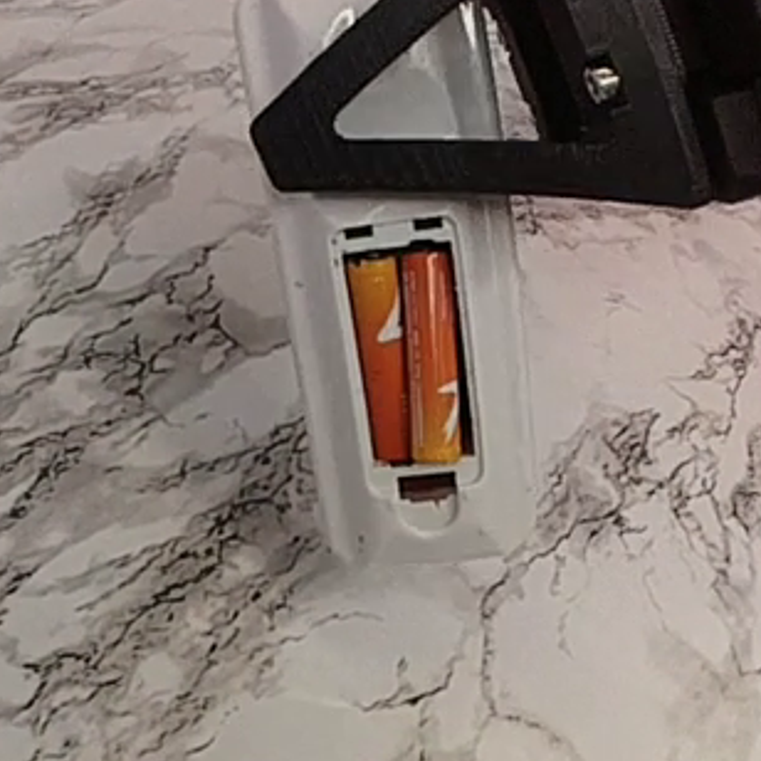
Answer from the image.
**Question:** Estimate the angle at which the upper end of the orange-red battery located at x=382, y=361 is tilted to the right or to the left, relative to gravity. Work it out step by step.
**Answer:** Ends: upper x=370, y=258; lower x=393, y=464
Axis, lower to upper (right, down, forward): [-0.10, -0.96, -0.24]
Up: [0.33, -0.66, -0.67]
Result: 34 degrees to the left

